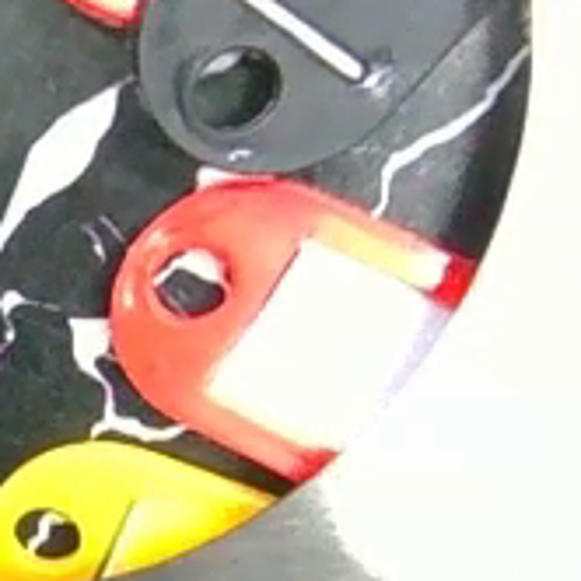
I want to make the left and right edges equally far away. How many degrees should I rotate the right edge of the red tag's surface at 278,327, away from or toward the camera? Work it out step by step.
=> Normal (right, down, forward): (0.03, 0.13, -0.99)
Result: turn it 2 degrees toward the camera
